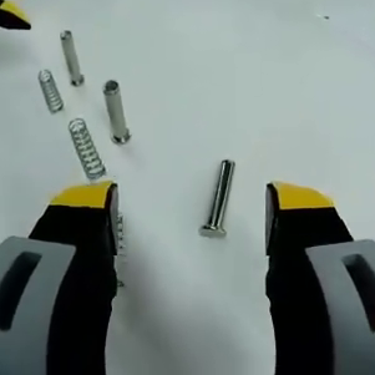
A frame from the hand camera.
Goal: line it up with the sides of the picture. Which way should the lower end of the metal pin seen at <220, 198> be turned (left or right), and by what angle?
turn it right by 12°

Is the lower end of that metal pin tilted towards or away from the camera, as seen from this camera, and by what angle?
towards by 27°

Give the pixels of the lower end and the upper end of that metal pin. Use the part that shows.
<211, 236> and <228, 159>

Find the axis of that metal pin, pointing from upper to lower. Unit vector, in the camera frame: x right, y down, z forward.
[-0.25, 0.86, -0.45]

